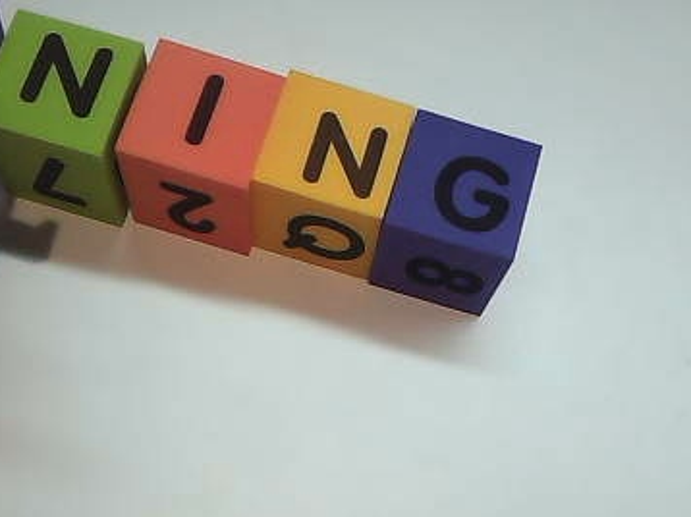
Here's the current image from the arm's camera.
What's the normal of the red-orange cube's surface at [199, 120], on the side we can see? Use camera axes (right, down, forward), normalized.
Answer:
x=0.11, y=-0.45, z=-0.89
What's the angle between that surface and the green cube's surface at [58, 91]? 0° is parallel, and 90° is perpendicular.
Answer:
1 degree.
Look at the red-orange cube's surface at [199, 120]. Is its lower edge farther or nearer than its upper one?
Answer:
Nearer.
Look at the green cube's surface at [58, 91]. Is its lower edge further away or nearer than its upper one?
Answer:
Nearer.
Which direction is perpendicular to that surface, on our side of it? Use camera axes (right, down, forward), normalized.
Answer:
x=0.10, y=-0.46, z=-0.88
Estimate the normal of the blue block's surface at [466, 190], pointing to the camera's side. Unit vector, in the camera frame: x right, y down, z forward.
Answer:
x=0.10, y=-0.46, z=-0.88
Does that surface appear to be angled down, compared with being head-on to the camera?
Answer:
No.
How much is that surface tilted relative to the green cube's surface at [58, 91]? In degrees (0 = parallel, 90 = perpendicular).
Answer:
0 degrees.
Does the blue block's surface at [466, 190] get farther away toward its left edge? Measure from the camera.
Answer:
No.
